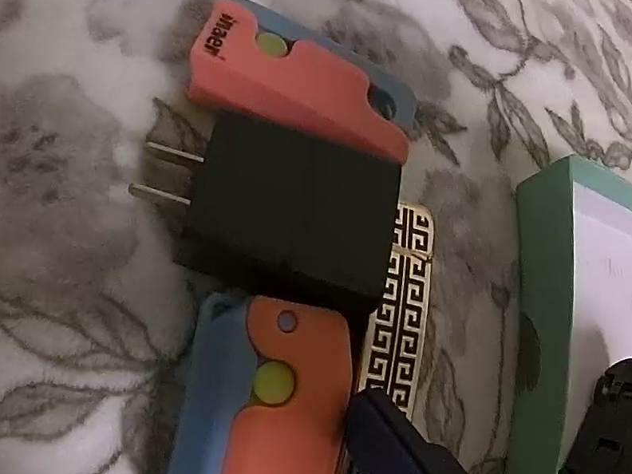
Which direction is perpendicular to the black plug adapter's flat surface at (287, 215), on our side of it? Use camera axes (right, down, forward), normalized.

(0.31, -0.29, -0.90)

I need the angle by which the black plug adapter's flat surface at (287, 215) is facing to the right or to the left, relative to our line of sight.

16° right

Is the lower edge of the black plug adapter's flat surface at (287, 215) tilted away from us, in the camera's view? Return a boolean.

false

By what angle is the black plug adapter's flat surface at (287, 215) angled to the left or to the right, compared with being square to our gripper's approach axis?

3° left

